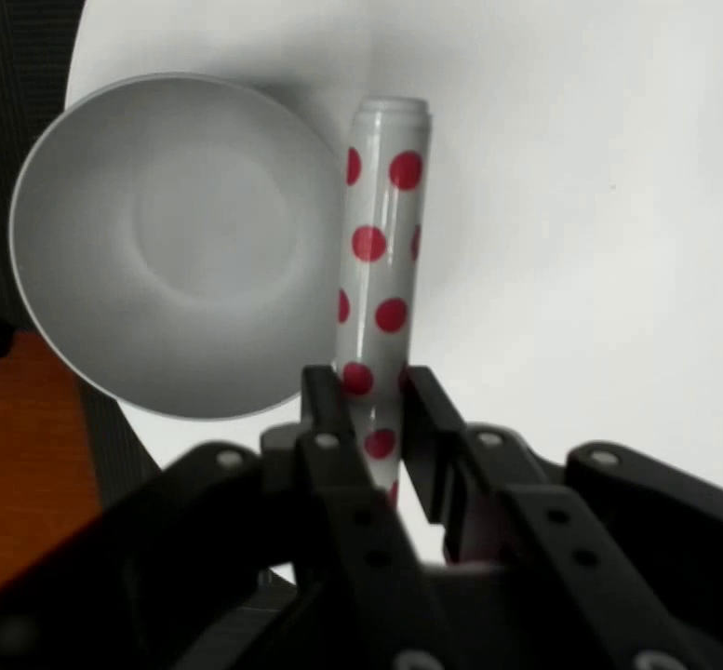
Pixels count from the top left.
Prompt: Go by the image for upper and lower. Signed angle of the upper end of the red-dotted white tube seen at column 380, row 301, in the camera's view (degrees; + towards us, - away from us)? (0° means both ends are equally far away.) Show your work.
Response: Ends: upper column 391, row 96; lower column 369, row 497
Axis, lower to upper (right, down, forward): x=0.05, y=-0.99, z=-0.16
Result: 7

